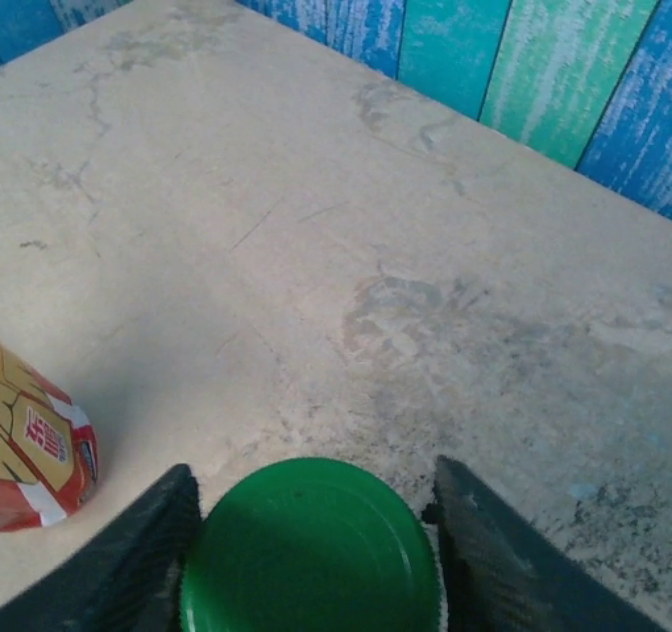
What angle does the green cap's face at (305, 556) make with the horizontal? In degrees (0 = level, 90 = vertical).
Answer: 2°
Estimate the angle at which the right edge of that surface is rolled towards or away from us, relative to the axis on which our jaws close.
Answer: 1° towards us
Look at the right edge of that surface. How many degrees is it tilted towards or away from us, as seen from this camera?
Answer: 3° towards us
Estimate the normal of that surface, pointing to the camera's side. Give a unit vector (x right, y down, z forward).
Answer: x=0.00, y=-0.51, z=-0.86
